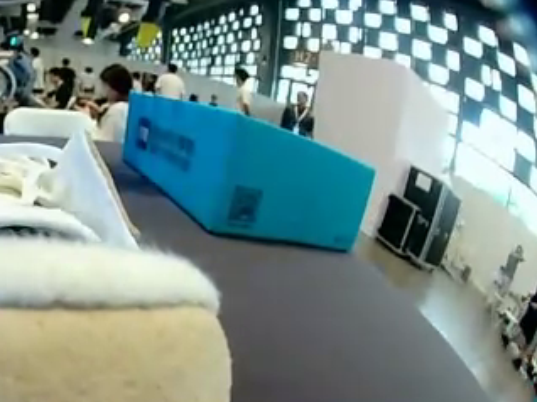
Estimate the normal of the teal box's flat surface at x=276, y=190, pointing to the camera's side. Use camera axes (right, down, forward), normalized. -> [0.60, 0.35, -0.72]
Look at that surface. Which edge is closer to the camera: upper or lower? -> upper
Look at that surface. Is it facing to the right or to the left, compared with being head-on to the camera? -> right
